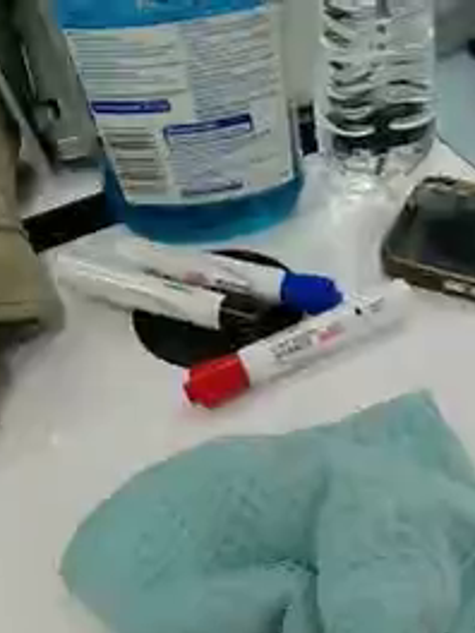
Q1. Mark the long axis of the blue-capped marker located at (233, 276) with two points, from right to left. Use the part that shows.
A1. (341, 300) and (113, 250)

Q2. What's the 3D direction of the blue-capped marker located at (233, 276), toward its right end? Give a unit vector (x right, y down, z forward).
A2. (0.90, 0.16, -0.41)

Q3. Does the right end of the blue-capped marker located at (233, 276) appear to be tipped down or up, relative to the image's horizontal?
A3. down

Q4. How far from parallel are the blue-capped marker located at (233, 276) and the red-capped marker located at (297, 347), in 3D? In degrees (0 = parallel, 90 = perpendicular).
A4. 49 degrees

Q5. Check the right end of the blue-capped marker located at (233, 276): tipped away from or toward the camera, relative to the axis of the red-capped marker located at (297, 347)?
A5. toward

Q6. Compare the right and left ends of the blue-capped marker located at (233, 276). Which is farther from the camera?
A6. left

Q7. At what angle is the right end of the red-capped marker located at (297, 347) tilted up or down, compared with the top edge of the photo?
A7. 24 degrees up

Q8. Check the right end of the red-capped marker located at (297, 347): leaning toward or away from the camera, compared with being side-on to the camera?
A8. away

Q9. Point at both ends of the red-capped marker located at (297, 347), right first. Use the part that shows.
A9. (410, 295) and (187, 397)

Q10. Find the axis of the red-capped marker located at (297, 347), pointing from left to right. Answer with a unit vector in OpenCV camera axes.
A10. (0.90, -0.39, 0.21)

